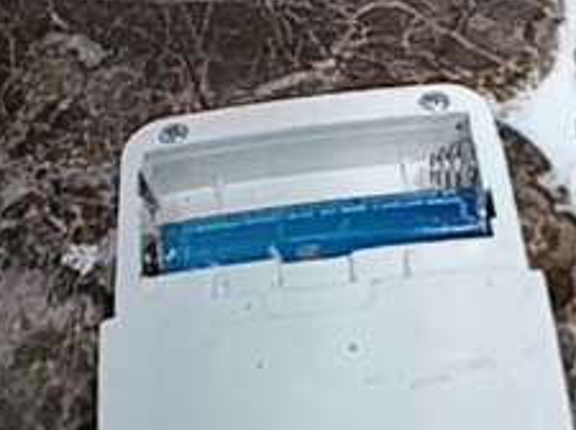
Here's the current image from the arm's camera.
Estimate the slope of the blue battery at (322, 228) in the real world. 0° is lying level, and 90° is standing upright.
2 degrees.
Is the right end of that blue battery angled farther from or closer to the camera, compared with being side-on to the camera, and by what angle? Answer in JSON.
{"direction": "closer", "degrees": 5}
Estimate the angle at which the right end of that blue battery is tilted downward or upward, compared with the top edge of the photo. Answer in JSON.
{"direction": "up", "degrees": 6}
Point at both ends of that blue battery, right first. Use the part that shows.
(488, 214) and (157, 251)
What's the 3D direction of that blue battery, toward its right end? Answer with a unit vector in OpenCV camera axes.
(0.99, -0.12, -0.11)
